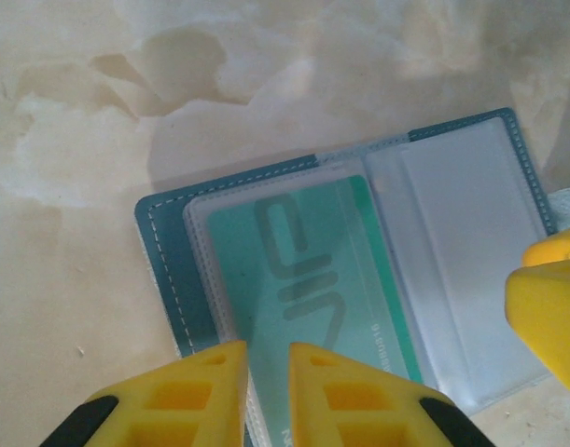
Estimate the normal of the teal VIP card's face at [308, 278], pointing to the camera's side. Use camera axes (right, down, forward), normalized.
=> [0.38, -0.14, -0.92]
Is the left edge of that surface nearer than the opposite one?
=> Yep
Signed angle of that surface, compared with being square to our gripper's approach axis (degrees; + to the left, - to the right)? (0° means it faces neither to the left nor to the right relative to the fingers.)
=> -23
